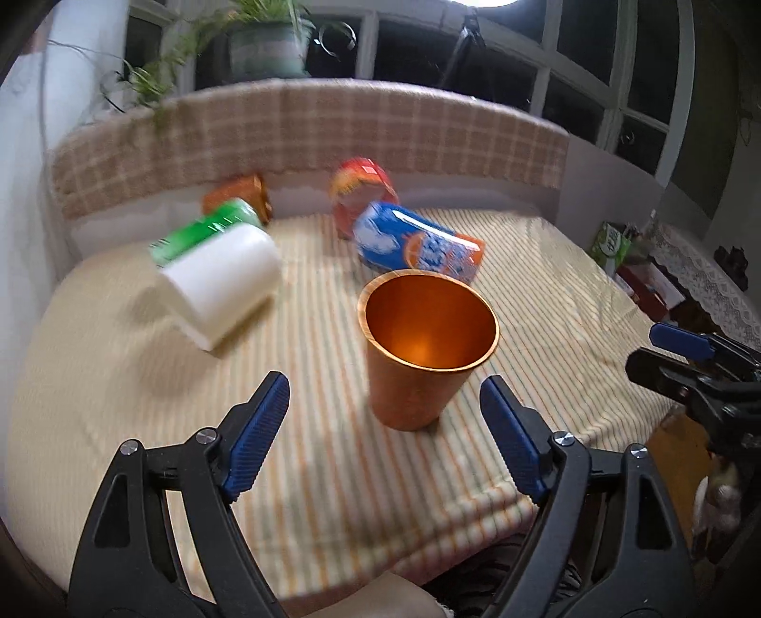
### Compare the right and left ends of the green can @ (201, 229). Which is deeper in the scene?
Right.

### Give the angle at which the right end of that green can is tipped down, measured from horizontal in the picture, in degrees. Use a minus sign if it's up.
-31

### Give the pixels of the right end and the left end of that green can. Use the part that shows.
(252, 201) and (153, 260)

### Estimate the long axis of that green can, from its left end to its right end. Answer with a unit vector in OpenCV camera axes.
(0.61, -0.58, 0.54)

